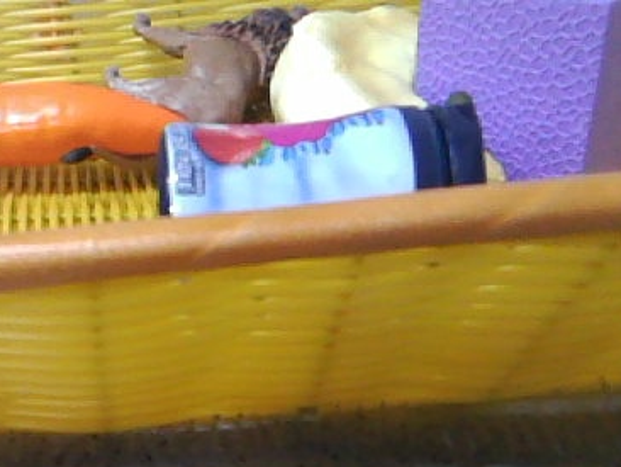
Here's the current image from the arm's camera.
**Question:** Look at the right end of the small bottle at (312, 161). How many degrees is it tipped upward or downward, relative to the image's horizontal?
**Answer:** 7° up

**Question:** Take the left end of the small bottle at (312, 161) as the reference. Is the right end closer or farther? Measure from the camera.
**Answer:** Farther

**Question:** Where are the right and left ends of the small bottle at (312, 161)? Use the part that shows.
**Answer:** (484, 140) and (157, 180)

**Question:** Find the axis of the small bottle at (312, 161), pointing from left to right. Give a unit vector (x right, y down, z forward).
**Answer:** [0.99, -0.09, 0.14]

